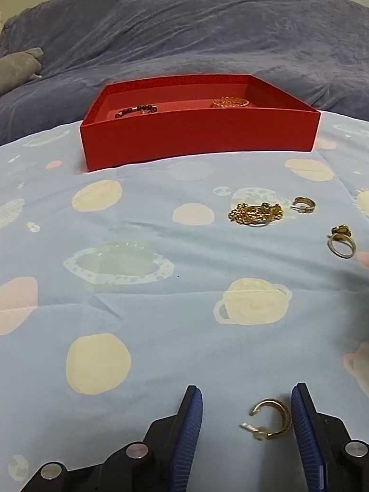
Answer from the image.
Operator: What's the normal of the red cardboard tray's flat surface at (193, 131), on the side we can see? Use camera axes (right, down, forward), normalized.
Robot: (0.17, 0.66, -0.73)
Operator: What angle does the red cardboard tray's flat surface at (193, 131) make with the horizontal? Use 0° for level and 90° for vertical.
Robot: 89°
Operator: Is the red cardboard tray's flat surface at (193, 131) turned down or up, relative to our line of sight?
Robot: down
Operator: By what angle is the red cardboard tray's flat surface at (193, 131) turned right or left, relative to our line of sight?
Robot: 10° right
